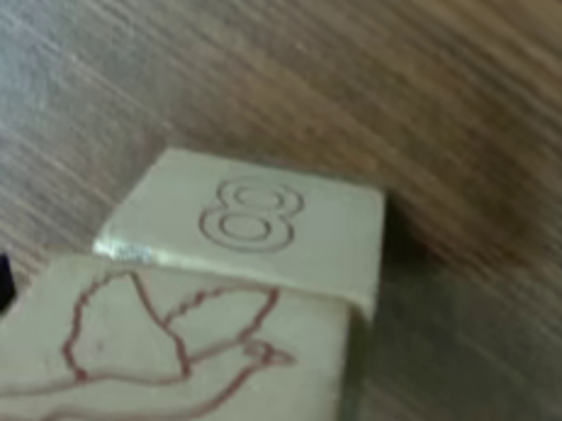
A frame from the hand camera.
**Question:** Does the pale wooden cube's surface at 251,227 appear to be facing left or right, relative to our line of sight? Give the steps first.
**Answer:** Normal (right, down, forward): x=0.16, y=-0.85, z=-0.49
Result: Right

